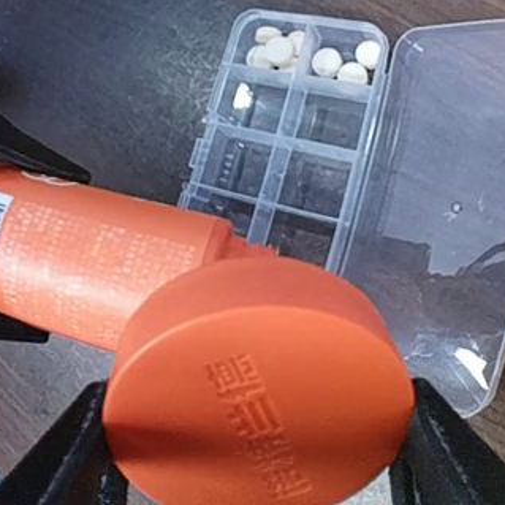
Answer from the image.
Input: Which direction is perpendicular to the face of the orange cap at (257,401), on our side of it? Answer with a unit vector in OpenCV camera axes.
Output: [0.06, 0.42, -0.90]
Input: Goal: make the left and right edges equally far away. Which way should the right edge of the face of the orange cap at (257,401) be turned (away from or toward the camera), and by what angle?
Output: Turn it 5° toward the camera
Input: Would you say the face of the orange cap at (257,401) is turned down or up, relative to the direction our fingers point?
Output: Up
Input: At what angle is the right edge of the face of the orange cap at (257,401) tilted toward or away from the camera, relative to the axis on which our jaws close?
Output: 4° away
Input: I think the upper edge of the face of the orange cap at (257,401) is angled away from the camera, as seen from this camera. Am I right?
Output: Nope
